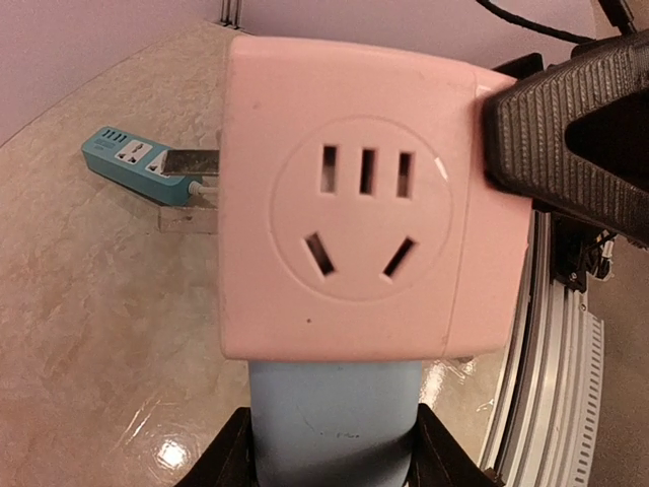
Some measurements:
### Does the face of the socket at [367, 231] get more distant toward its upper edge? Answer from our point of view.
no

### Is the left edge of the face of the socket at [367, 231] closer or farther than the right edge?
closer

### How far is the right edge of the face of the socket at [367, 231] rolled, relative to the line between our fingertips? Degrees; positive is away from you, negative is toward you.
4

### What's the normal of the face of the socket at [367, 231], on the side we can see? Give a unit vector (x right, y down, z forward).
x=0.07, y=0.19, z=-0.98

